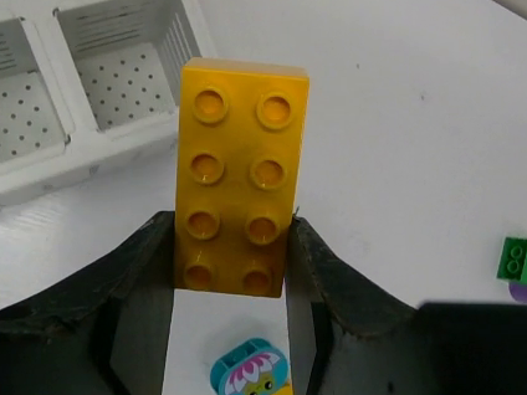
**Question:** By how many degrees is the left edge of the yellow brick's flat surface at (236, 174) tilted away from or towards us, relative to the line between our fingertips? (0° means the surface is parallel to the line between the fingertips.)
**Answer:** 0°

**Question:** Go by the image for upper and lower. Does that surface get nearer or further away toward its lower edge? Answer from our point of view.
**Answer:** Further away

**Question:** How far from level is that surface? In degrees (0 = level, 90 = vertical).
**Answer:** 29°

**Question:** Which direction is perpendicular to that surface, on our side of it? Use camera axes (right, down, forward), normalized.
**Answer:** (0.02, 0.36, -0.93)

